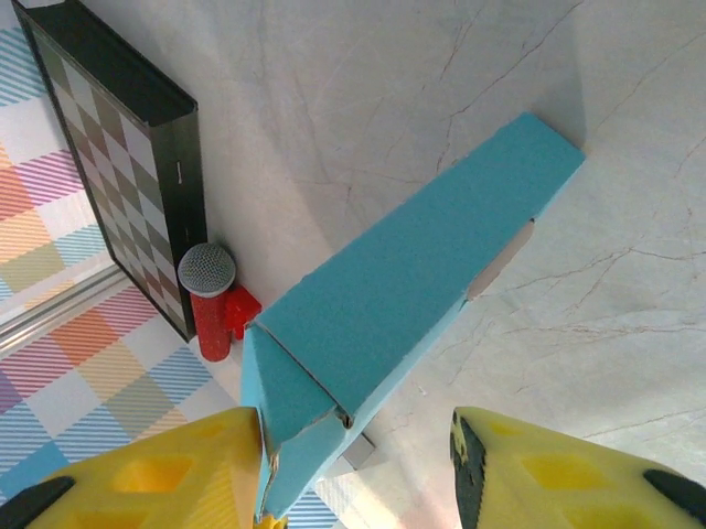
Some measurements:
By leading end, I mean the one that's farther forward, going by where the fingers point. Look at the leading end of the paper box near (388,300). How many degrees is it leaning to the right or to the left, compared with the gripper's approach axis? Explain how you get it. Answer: Ends: upper (552,128); lower (224,470)
Axis, lower to upper (right, down, forward): [0.66, -0.61, 0.44]
Fingers: [-0.01, -0.44, 0.90]
Result: to the right by 45 degrees
